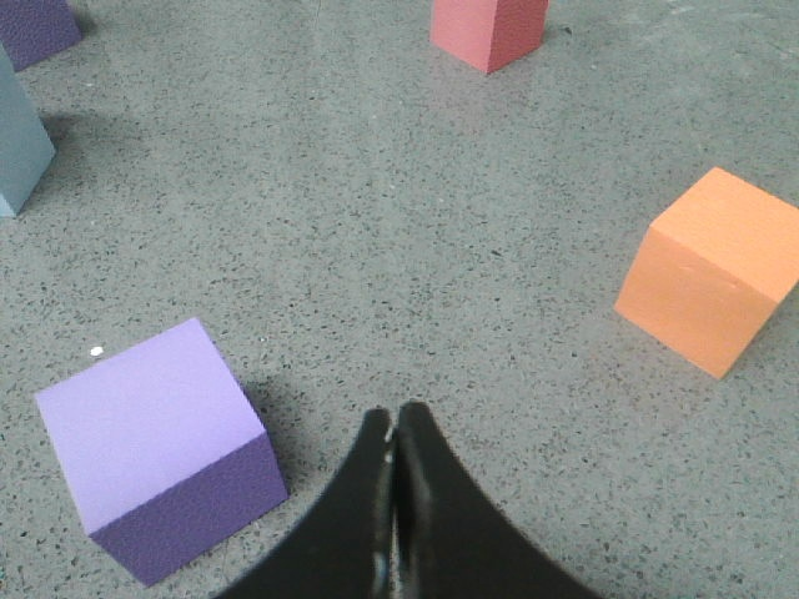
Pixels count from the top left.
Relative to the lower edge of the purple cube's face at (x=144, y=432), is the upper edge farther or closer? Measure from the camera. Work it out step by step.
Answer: Normal (right, down, forward): (0.03, -0.61, -0.79)
Result: Farther.
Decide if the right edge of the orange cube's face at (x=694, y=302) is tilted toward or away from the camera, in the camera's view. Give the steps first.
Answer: Normal (right, down, forward): (-0.73, 0.53, -0.43)
Result: Toward.
